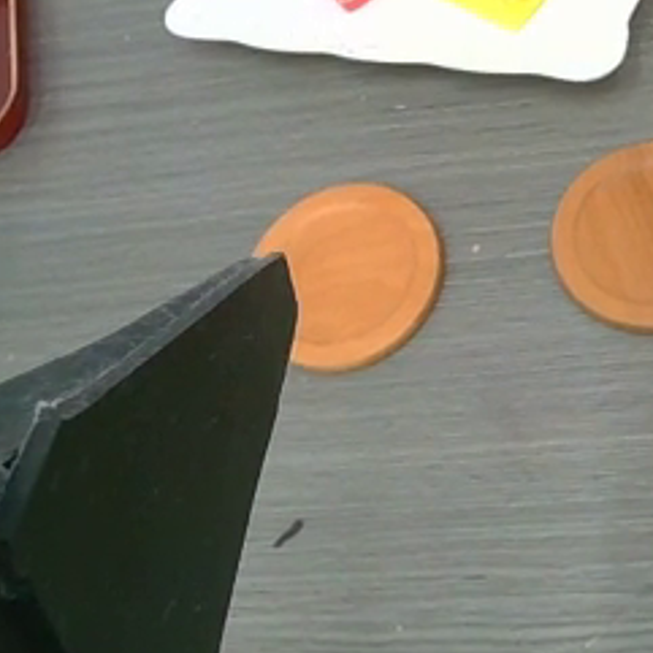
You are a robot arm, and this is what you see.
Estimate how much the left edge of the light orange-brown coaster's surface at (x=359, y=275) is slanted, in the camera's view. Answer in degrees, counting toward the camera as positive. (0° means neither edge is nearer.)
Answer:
-22
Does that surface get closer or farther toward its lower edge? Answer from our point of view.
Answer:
closer
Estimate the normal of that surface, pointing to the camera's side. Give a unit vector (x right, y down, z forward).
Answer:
x=-0.37, y=-0.40, z=-0.84
